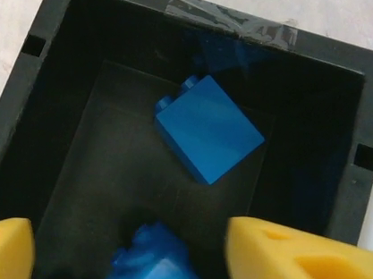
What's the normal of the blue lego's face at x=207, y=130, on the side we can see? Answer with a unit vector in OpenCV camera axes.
[0.08, -0.03, -1.00]
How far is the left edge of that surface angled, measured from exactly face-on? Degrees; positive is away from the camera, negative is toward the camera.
-8
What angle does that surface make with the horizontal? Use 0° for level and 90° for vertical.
4 degrees
